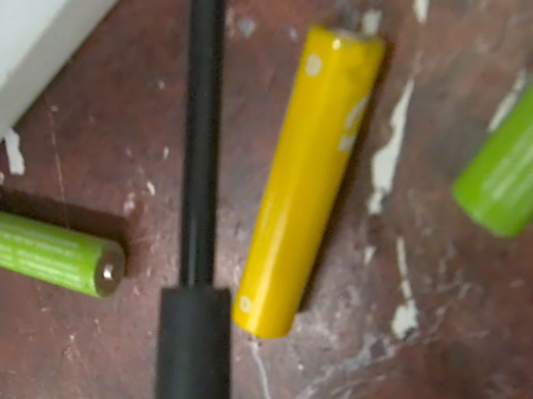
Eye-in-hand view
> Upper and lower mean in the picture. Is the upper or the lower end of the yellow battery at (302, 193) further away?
the lower end
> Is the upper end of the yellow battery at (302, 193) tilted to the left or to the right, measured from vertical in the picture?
to the right
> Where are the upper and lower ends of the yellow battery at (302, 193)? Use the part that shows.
(348, 31) and (261, 337)
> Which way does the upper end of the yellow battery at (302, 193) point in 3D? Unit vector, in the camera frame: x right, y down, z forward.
(0.23, -0.90, -0.38)
